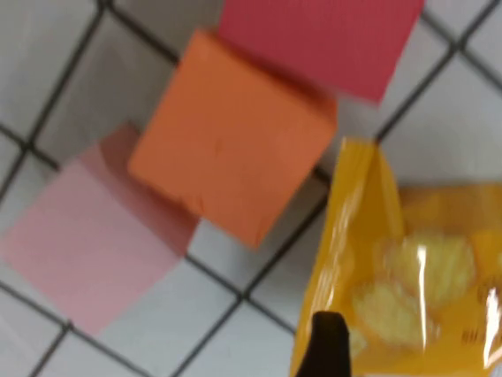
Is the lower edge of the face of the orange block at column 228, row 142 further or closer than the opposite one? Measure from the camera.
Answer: further
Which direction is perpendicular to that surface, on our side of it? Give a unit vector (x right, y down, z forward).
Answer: x=-0.07, y=0.26, z=-0.96
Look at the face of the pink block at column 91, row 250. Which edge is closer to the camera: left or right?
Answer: the right edge
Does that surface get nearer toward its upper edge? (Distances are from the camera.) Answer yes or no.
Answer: yes
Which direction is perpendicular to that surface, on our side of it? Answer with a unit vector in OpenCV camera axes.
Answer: x=-0.12, y=0.30, z=-0.95
